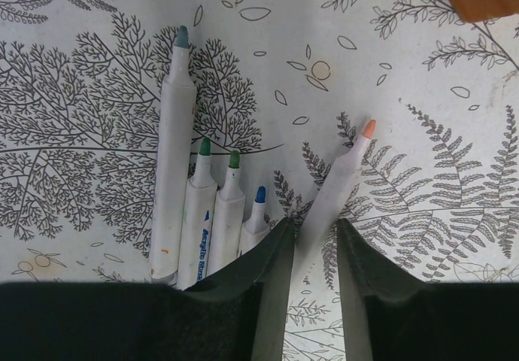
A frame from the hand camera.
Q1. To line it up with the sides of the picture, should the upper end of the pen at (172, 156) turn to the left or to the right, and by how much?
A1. Turn it 4° to the left.

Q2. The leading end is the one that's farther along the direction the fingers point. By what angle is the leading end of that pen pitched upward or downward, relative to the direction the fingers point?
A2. 61° upward.

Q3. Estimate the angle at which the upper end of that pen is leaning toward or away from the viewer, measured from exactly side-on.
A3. 23° toward the viewer.

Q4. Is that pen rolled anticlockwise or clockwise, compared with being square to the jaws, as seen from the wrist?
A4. Clockwise.

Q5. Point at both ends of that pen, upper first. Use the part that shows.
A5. (182, 25) and (163, 282)

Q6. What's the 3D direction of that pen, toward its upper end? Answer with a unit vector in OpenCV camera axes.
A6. [0.16, -0.91, -0.38]

